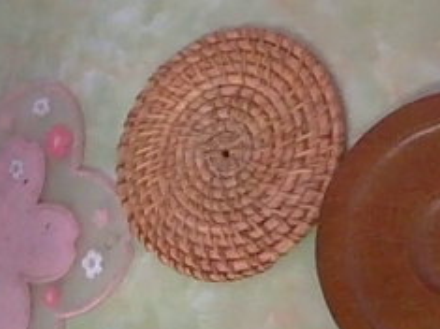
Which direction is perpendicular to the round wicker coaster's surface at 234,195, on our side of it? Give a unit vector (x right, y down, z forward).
[-0.54, -0.23, -0.81]
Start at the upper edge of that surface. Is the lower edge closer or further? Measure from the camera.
Closer.
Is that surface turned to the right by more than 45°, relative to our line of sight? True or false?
False.
